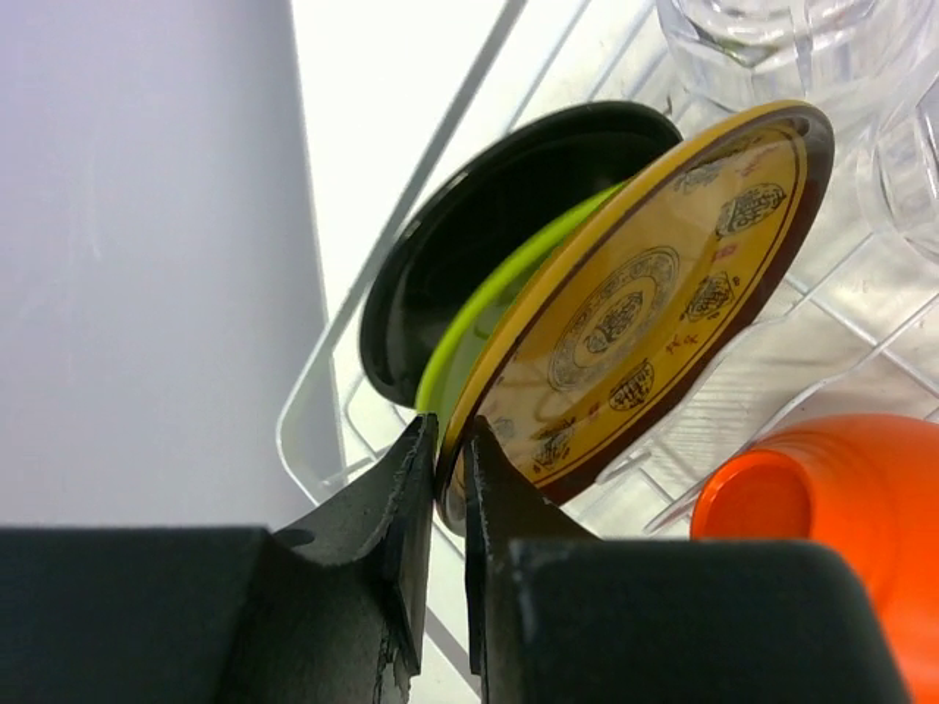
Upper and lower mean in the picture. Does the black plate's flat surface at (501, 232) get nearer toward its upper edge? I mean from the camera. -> yes
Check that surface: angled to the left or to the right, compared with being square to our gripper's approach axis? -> right
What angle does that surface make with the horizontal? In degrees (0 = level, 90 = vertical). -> 59 degrees
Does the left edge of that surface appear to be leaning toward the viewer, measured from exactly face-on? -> yes
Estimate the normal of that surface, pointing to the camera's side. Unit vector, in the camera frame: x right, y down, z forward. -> (0.34, 0.62, -0.71)
